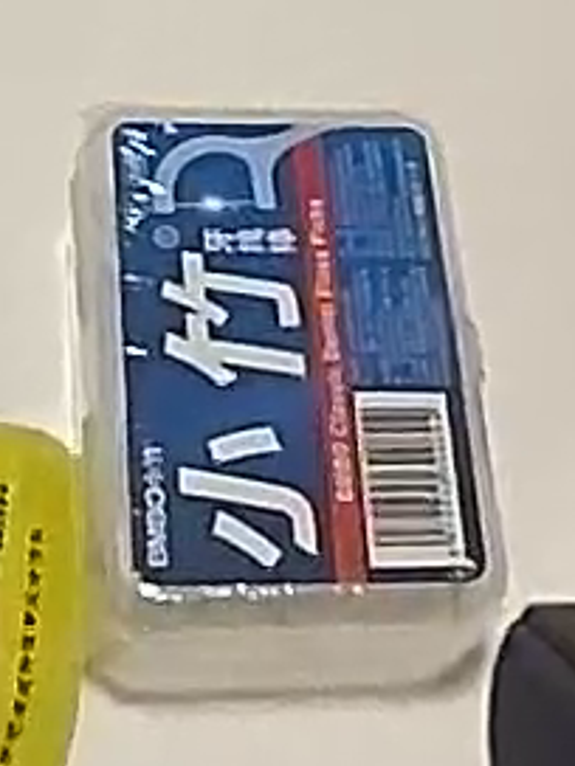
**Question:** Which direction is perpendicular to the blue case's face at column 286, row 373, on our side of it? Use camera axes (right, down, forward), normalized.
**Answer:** x=0.16, y=-0.48, z=-0.86

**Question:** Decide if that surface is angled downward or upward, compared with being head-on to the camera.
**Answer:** Up

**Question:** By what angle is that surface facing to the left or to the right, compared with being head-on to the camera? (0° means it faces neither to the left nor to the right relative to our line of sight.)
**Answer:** Right by 10 deg

